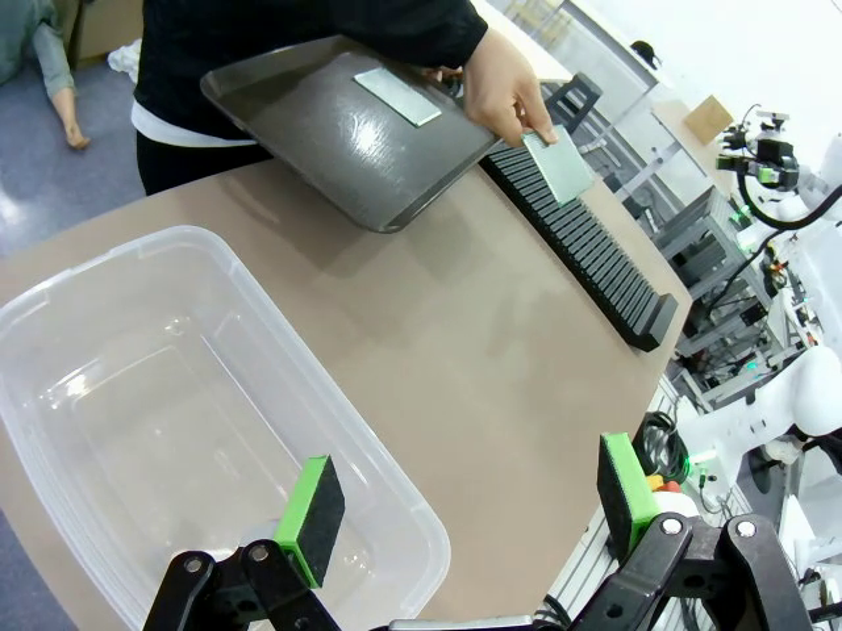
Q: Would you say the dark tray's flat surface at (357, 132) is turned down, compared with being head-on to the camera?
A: Nope
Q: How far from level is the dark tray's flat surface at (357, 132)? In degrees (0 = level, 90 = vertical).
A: 2°
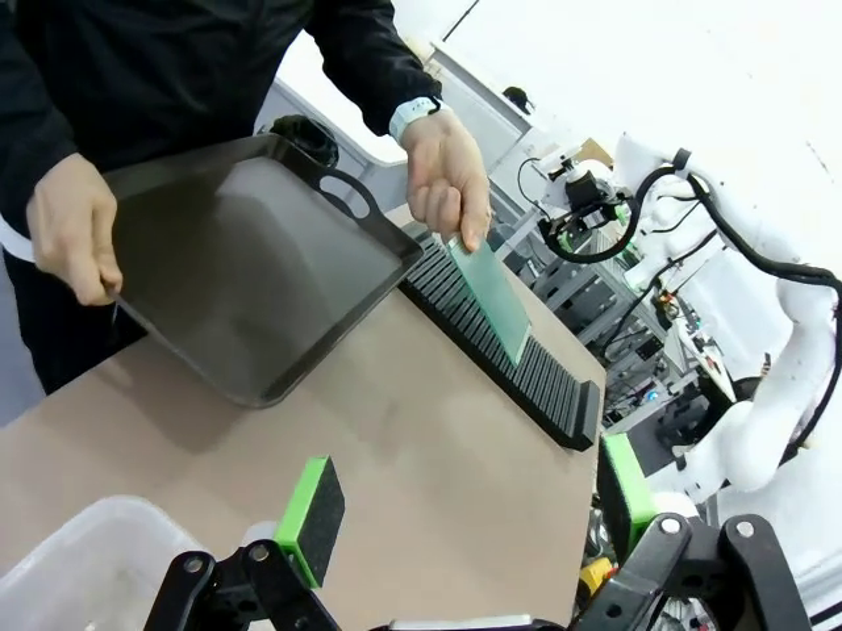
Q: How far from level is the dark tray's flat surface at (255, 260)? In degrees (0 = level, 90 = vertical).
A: 0°
